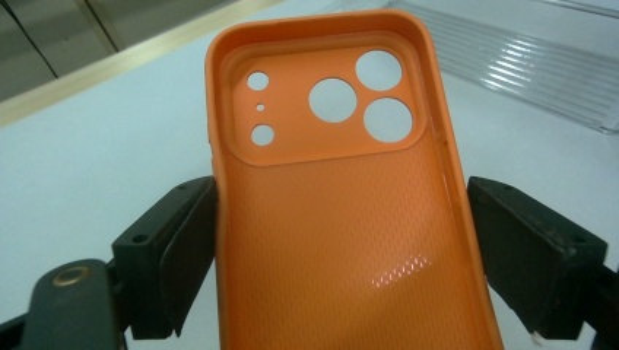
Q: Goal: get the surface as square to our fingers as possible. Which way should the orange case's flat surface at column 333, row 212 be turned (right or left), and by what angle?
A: Turn it 2 degrees right.
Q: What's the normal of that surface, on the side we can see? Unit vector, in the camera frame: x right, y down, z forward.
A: x=-0.02, y=-0.22, z=-0.97
